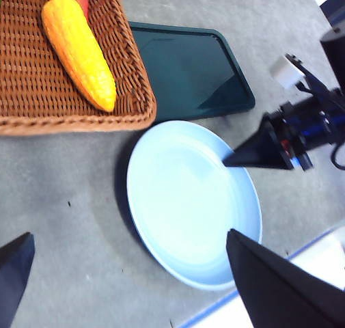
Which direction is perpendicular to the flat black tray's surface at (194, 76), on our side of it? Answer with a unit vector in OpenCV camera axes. x=0.57, y=-0.38, z=-0.73
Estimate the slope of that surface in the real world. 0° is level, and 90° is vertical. 1 degree
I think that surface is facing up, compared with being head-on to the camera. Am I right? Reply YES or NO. YES
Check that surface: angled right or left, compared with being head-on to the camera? right
